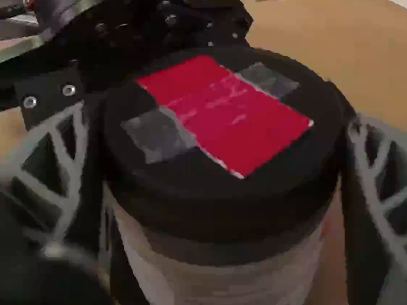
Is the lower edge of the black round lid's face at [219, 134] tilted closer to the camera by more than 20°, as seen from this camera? Yes
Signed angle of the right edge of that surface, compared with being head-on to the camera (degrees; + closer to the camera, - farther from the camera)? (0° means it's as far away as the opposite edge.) 1
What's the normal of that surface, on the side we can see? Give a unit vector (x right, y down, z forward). (-0.04, -0.63, -0.77)
